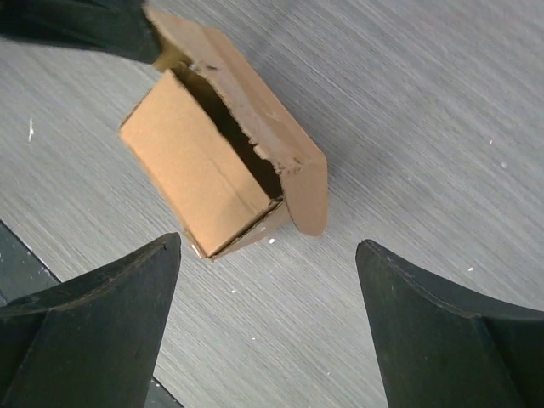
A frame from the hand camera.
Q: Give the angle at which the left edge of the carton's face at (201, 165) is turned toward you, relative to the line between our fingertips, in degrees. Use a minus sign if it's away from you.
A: -20
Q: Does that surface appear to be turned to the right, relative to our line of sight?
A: No
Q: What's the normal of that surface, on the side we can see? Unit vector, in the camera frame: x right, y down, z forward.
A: (-0.34, 0.11, -0.93)
